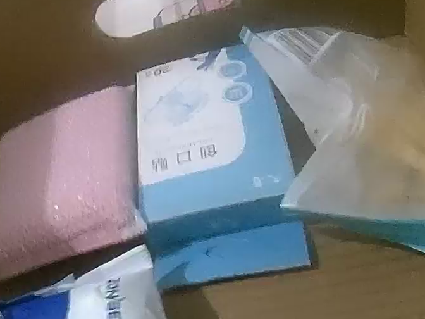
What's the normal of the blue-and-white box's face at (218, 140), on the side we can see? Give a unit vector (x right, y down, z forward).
(-0.29, -0.57, -0.76)
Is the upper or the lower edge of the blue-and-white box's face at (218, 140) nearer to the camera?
Lower.
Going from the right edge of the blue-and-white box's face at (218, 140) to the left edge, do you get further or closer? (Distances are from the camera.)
Further.
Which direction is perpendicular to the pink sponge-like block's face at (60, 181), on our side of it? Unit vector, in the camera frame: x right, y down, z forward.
(-0.20, -0.64, -0.75)
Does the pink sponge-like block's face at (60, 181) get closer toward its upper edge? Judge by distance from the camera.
Nope.
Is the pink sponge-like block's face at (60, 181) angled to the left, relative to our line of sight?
Yep.
